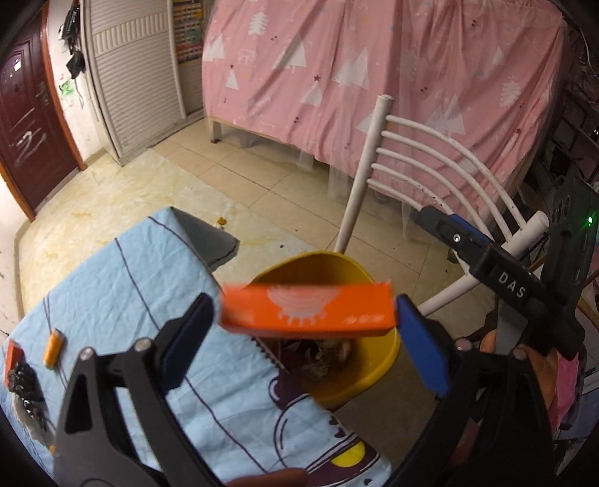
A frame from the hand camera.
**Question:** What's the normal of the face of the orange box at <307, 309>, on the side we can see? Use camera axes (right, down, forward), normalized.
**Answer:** x=0.02, y=-0.53, z=-0.85

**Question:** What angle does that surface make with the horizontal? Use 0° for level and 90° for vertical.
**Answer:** 4 degrees

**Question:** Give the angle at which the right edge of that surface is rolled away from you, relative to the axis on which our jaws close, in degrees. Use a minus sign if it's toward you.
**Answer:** 1

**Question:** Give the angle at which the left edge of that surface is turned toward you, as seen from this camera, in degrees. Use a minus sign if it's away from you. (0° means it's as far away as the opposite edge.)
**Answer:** 3

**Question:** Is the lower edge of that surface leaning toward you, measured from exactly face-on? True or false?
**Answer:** true

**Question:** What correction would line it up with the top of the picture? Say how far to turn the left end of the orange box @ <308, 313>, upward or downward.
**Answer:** turn it down by 1 degree

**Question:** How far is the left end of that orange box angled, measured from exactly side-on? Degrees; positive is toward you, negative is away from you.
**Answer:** 4

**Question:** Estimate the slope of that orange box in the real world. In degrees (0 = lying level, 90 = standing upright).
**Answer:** 2 degrees

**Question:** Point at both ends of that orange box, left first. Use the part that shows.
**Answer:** <220, 307> and <397, 311>

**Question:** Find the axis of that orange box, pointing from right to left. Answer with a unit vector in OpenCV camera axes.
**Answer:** x=-1.00, y=-0.04, z=0.00

